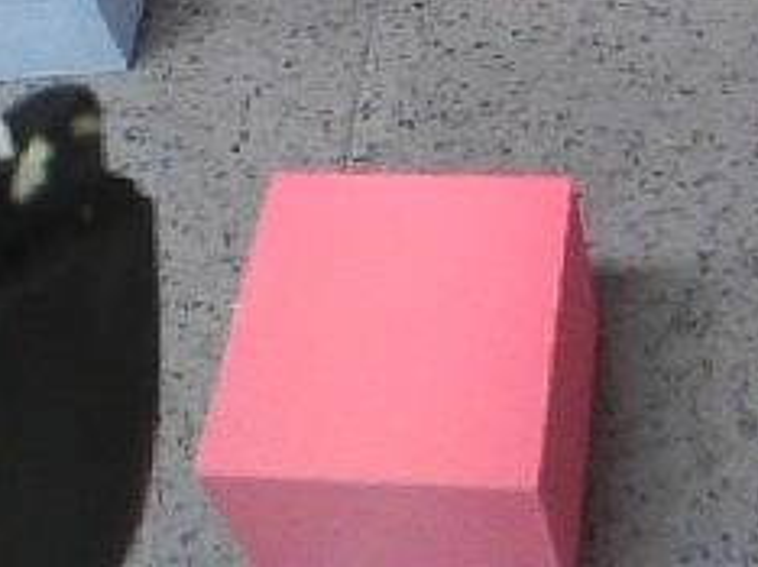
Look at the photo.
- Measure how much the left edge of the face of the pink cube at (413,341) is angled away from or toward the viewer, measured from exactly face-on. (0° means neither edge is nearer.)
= 11° away
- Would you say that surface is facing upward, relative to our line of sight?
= yes
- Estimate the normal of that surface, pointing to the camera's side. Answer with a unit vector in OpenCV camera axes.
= x=-0.19, y=-0.47, z=-0.86
